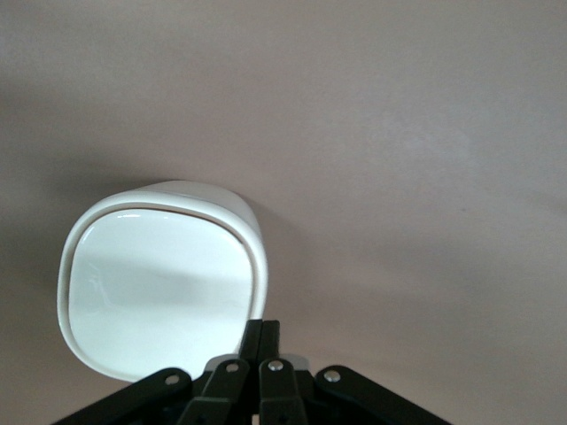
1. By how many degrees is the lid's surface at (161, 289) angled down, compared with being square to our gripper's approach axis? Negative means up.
6
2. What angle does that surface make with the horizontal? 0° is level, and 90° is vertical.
2 degrees
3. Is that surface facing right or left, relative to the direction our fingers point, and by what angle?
5 degrees right
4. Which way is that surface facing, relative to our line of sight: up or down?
Down
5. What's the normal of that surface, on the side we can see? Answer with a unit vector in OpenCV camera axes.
x=0.07, y=0.23, z=-0.97
